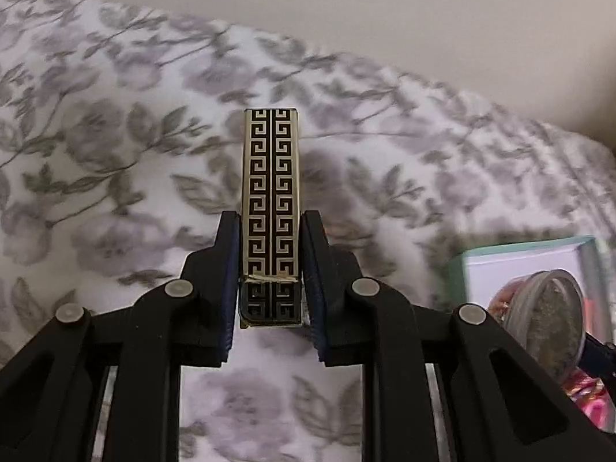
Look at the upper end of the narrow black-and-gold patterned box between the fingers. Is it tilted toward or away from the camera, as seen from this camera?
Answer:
away
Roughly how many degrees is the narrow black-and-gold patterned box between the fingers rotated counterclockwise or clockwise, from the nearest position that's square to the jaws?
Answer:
2° clockwise
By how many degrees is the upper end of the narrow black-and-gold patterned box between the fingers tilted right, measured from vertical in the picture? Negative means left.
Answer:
1
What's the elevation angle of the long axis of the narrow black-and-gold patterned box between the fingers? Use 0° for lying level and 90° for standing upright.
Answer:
11°
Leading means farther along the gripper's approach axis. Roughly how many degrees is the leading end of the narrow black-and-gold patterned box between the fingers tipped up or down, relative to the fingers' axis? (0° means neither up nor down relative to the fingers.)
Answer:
49° up
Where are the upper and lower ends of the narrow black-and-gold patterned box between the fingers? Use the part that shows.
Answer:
(272, 107) and (269, 328)
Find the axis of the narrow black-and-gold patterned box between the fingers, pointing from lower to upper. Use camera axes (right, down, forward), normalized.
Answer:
[-0.02, -0.99, 0.17]
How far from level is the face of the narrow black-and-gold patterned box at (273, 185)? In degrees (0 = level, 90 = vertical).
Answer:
13°
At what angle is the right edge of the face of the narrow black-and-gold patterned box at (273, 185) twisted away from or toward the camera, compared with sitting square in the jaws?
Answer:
2° toward
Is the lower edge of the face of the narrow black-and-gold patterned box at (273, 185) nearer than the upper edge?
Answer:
yes
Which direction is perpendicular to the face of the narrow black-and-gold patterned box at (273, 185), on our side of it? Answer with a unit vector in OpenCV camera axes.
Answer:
[0.08, -0.21, -0.97]
